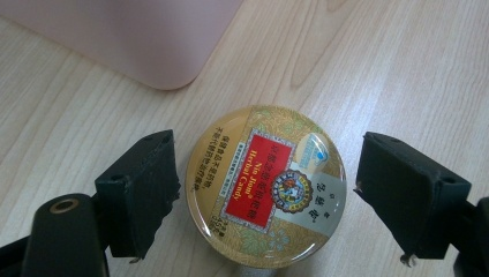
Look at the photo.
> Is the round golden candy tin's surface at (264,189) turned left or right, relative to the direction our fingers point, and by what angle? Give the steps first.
Normal (right, down, forward): (-0.02, -0.25, -0.97)
Fingers: (0.00, -0.30, 0.95)
Result: left by 1°
